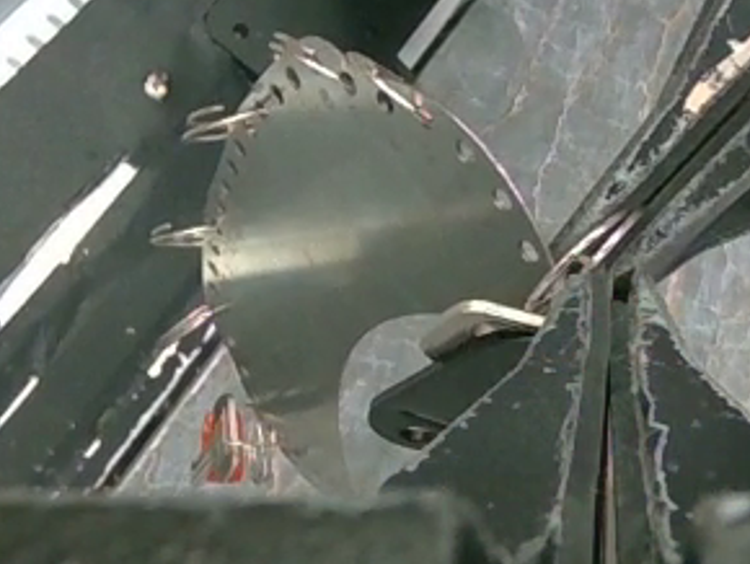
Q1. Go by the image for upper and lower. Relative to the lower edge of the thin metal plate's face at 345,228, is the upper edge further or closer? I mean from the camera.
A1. closer

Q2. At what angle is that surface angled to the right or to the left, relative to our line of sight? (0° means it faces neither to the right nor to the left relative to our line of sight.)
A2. 43 degrees to the left

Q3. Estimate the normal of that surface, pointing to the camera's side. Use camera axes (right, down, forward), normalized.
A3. x=-0.64, y=0.24, z=-0.73

